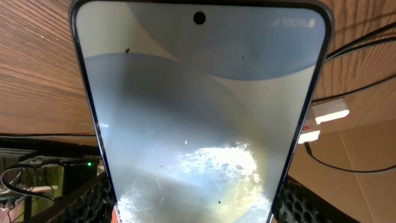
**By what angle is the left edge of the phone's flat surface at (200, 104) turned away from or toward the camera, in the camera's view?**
2° away.

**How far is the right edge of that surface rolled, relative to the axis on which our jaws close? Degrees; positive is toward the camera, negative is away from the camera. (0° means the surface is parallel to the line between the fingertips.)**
2

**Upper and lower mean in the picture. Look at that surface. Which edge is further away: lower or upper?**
Lower.

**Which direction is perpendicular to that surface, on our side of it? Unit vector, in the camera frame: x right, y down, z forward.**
x=-0.05, y=0.43, z=-0.90

